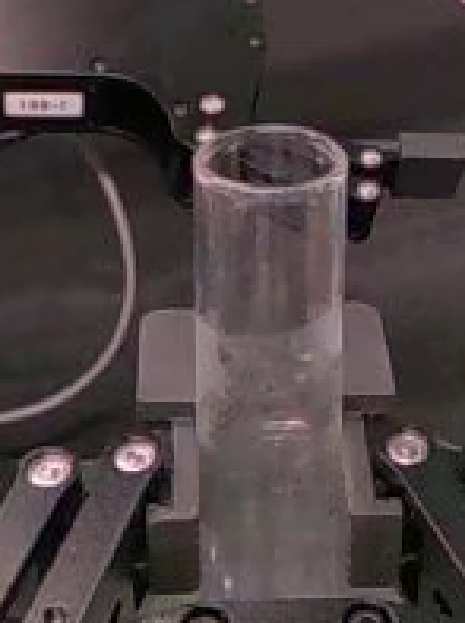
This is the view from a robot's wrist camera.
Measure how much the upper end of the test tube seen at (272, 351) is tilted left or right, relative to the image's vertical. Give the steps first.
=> Ends: upper (270, 128); lower (273, 600)
Result: 0 deg
